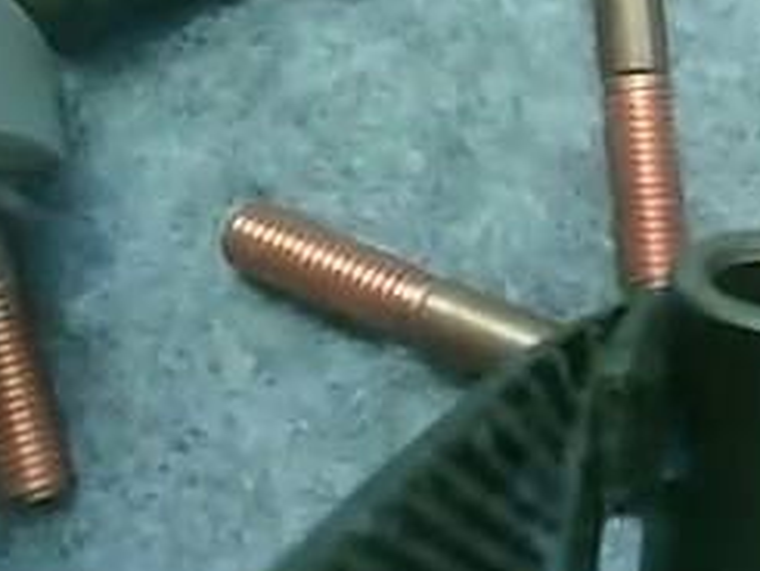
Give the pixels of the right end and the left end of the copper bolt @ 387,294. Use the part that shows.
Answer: 541,357 and 224,228
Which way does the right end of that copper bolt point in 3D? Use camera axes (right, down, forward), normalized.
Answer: [0.86, 0.38, -0.34]
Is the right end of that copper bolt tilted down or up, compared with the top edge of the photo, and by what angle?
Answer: 22 degrees down
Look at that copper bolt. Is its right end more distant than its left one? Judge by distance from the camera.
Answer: nope
